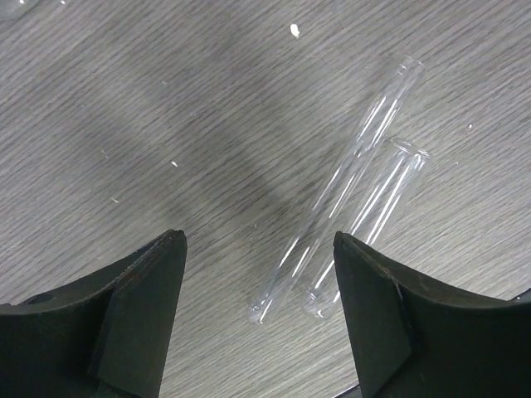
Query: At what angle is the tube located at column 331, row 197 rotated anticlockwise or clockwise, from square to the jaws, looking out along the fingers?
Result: Clockwise by 33°.
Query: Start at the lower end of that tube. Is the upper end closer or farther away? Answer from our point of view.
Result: Closer.
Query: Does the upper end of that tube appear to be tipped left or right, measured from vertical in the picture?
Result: Right.
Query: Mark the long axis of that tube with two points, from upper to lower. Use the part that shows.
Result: column 414, row 59 and column 254, row 323
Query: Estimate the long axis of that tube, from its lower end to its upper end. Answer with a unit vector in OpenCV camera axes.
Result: (0.47, -0.85, -0.22)
